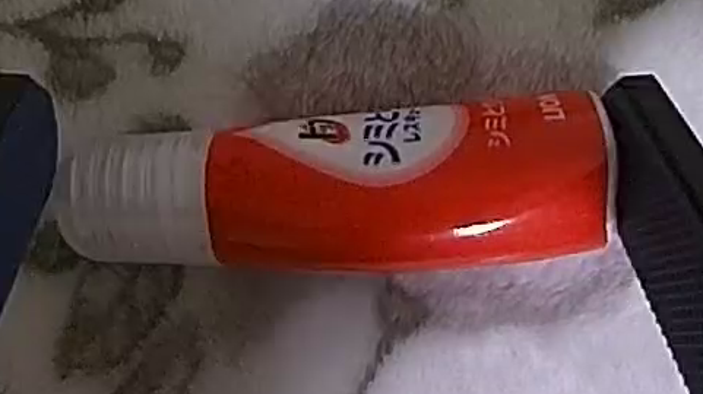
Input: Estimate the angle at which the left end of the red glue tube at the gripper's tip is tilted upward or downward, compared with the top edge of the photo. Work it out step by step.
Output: Ends: left (55, 207); right (614, 165)
Result: Down by 4 degrees
